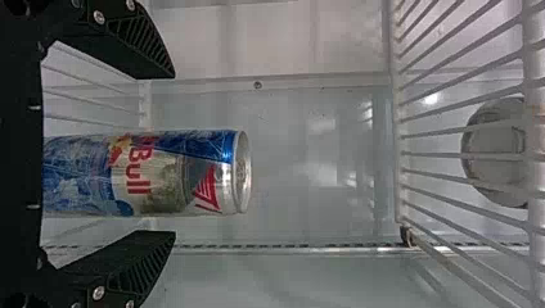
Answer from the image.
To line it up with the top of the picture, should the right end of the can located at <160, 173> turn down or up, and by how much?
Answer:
Turn it 2 deg down.
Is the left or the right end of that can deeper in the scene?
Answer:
Left.
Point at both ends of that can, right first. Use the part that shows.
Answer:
<251, 170> and <42, 177>
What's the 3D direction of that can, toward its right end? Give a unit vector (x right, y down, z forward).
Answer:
x=1.00, y=-0.04, z=-0.08
